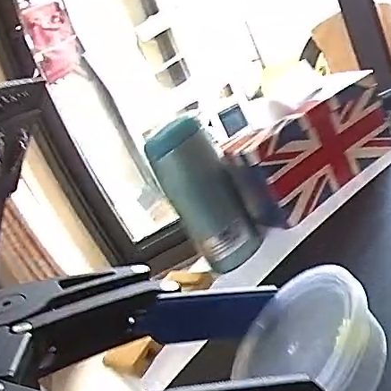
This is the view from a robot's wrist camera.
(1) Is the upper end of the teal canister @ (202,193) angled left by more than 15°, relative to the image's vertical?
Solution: yes
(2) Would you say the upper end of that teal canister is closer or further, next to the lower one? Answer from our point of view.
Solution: closer
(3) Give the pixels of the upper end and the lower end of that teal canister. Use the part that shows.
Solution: (169,122) and (239,264)
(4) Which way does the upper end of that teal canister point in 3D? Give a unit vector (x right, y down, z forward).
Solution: x=-0.49, y=-0.84, z=-0.23
